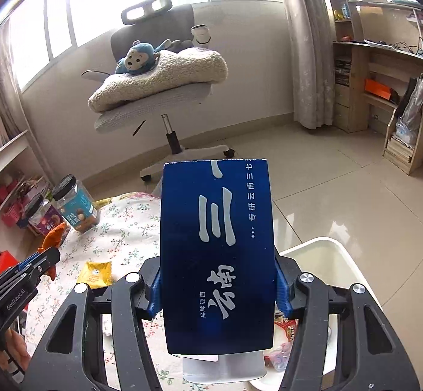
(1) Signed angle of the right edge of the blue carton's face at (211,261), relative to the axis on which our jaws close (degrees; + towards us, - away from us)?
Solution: -2
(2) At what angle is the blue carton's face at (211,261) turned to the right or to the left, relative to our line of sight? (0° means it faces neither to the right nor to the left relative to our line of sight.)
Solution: left by 1 degree
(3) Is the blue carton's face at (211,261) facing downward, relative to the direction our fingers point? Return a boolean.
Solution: false
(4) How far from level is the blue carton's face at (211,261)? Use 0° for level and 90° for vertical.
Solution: 37 degrees
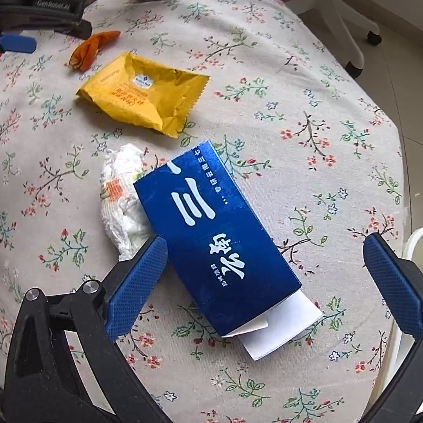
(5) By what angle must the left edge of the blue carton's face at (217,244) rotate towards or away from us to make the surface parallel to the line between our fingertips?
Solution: turn it away from us by 11 degrees
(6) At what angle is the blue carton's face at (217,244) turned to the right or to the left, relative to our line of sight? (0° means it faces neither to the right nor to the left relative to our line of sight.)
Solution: 0 degrees
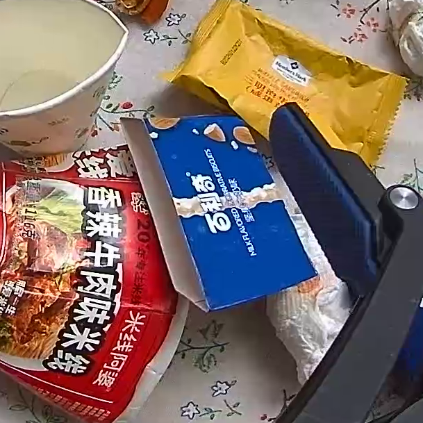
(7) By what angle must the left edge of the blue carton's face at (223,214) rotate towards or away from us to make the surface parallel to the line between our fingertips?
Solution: turn it away from us by 17 degrees
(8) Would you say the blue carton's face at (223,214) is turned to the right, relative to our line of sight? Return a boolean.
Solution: true
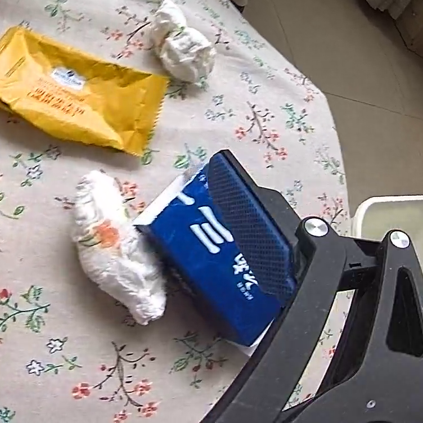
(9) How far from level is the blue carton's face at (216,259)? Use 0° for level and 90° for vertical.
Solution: 2 degrees
